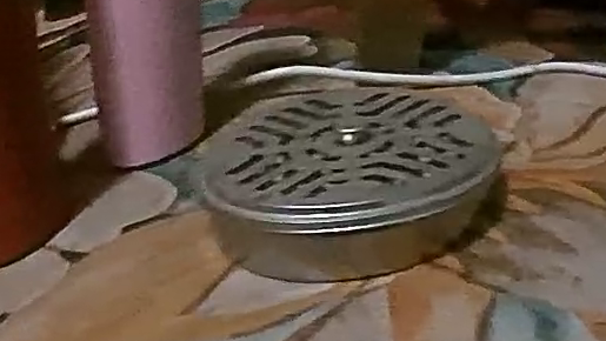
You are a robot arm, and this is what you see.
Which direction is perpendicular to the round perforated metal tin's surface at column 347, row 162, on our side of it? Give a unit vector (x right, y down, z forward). x=-0.07, y=-0.87, z=-0.49
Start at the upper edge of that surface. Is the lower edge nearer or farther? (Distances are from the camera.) nearer
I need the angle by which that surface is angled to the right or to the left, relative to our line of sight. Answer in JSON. {"direction": "left", "degrees": 2}
